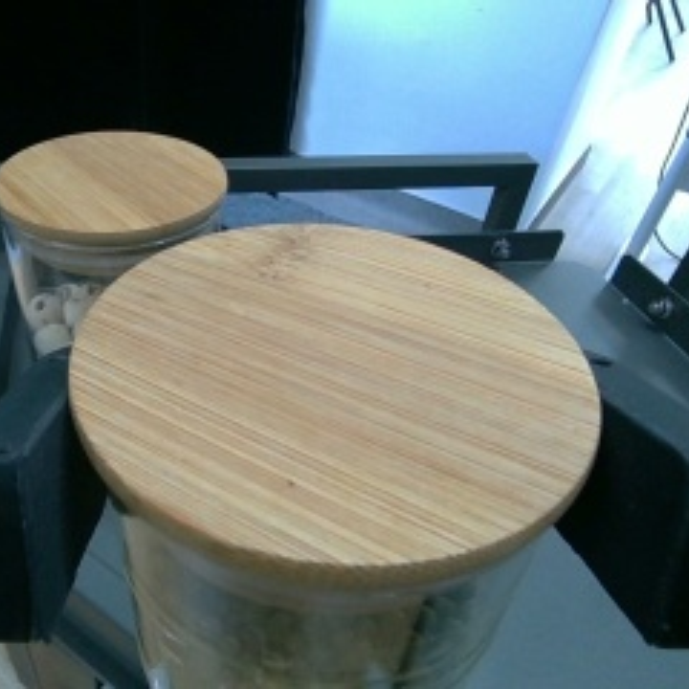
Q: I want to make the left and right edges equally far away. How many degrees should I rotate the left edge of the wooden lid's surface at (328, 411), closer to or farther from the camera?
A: Turn it farther from the camera by 7 degrees
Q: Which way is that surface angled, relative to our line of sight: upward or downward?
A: Upward
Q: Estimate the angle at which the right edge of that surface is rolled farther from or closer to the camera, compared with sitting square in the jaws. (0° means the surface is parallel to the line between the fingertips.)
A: Farther from the camera by 1 degree
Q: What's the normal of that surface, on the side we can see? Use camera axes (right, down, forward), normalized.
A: [0.11, -0.74, -0.67]
